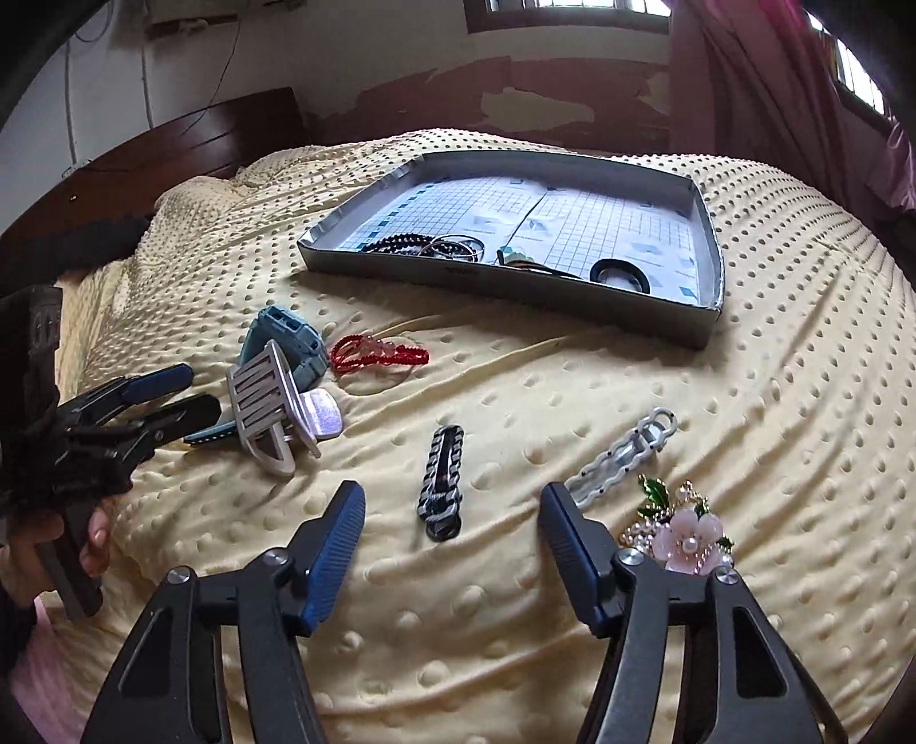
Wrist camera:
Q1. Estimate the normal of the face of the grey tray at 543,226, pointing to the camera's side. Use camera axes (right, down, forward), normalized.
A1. x=-0.17, y=-0.61, z=-0.77

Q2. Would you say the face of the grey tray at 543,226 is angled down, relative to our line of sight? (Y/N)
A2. N

